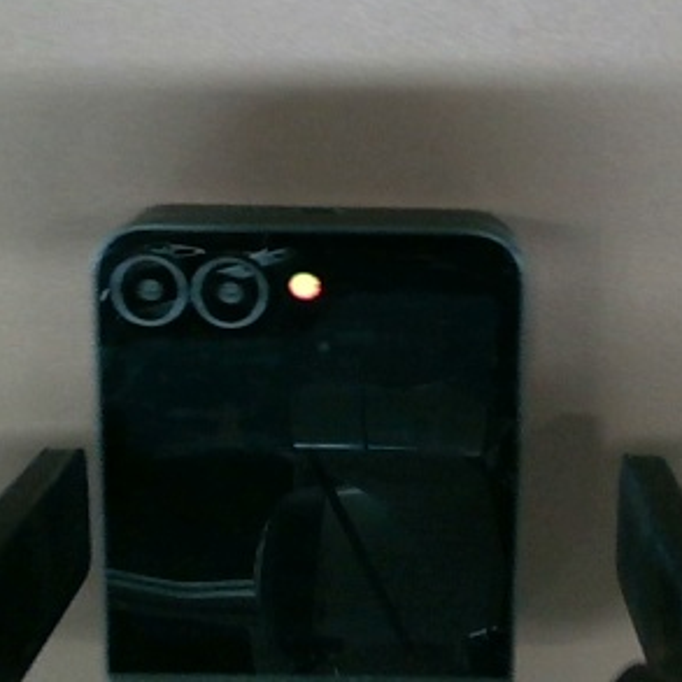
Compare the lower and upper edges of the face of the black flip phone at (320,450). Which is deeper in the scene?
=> lower
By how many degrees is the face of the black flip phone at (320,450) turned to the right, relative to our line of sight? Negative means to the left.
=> -5
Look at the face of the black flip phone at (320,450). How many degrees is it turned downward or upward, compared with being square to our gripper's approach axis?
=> down by 2°
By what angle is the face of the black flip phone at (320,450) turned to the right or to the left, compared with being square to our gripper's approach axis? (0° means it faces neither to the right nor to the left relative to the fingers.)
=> right by 1°
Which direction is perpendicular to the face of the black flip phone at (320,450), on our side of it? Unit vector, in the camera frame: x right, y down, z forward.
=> x=-0.07, y=0.33, z=-0.94
